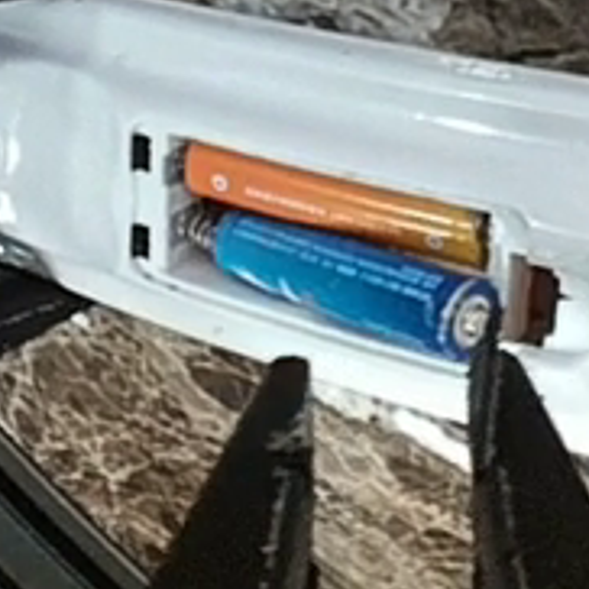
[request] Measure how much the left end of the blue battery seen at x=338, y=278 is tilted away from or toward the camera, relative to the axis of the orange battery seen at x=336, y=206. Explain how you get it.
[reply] Ends: left x=185, y=223; right x=492, y=328
Axis, right to left (right, down, forward): (-0.83, -0.31, 0.46)
Other ends: left x=182, y=164; right x=492, y=243
Other axis, right to left: (-0.88, -0.26, 0.38)
Result: 5° away from the camera
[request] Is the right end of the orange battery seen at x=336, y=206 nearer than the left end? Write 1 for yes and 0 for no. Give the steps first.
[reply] Ends: right x=492, y=243; left x=182, y=164
Axis, left to right (right, down, forward): (0.88, 0.26, -0.38)
Result: 1
